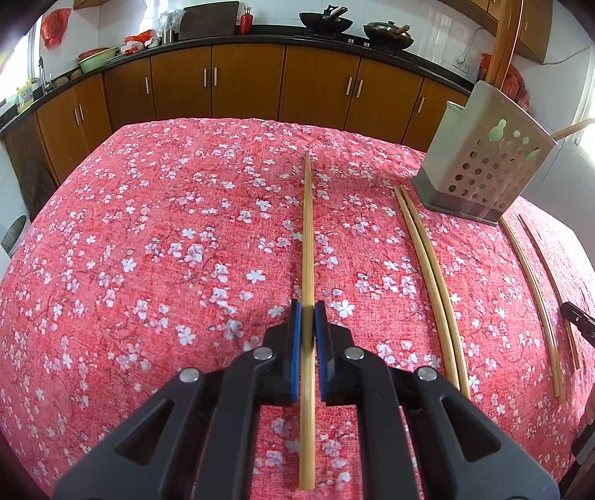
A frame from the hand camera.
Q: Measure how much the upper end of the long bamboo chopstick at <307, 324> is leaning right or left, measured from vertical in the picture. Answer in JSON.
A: {"direction": "none", "degrees": 0}
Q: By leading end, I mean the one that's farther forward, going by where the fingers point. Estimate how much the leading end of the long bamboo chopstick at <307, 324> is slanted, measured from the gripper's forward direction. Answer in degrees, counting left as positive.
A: -1
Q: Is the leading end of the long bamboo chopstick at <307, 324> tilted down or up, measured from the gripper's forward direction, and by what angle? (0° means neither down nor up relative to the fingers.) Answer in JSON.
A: {"direction": "up", "degrees": 36}
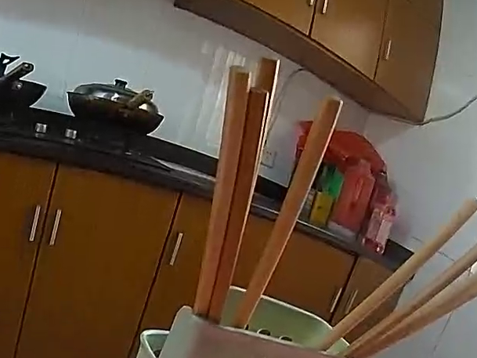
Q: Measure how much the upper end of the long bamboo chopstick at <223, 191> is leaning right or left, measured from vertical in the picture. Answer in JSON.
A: {"direction": "right", "degrees": 9}
